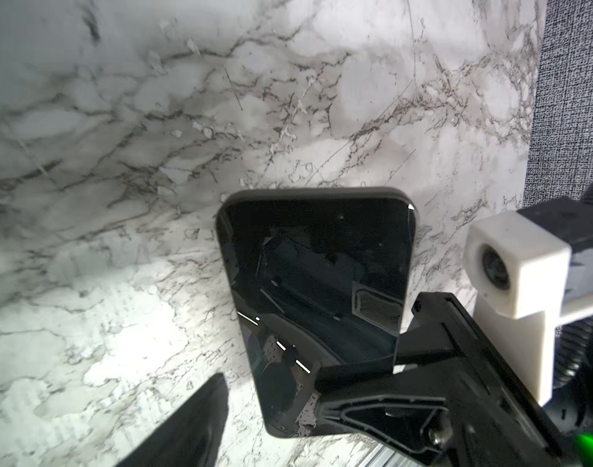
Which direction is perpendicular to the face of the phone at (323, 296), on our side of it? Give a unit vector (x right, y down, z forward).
[-0.08, 0.50, -0.86]

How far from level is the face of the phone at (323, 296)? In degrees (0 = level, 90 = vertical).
40°

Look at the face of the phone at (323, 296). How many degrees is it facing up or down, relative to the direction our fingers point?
down by 4°

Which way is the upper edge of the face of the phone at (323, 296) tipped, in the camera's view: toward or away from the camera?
toward the camera

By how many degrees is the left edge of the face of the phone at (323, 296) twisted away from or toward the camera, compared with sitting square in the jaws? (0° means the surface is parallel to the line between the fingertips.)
toward the camera by 2°

